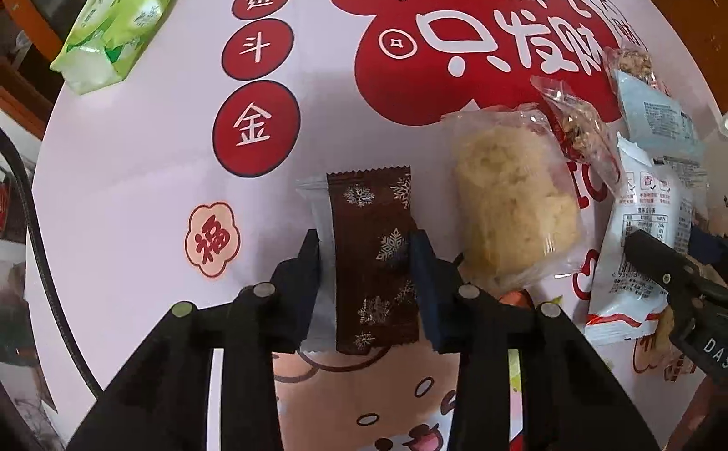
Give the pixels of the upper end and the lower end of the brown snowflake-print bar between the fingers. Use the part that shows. (368, 168) and (378, 354)
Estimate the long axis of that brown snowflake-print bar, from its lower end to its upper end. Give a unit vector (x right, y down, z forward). (-0.05, -1.00, -0.04)
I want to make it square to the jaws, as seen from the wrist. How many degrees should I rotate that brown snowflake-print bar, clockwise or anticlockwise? Turn it 4 deg clockwise
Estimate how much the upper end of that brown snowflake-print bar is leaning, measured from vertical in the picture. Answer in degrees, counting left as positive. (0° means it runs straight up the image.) 3
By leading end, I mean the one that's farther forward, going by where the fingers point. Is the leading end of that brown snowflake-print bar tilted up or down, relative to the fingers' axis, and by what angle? 65 deg up
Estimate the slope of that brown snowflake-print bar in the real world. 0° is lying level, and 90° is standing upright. 12 deg
